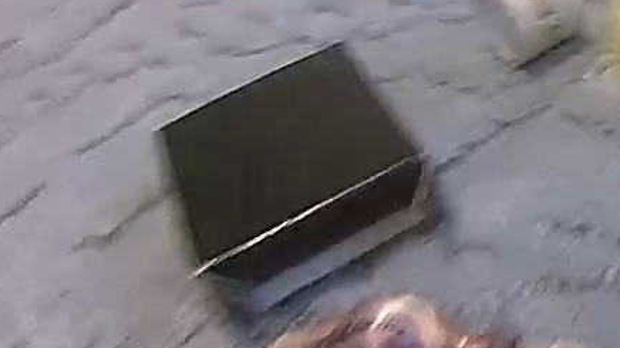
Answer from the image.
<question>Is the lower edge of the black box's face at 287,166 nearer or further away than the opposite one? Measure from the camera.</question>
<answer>nearer</answer>
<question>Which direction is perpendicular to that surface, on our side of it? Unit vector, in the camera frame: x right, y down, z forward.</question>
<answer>x=-0.34, y=-0.70, z=-0.63</answer>
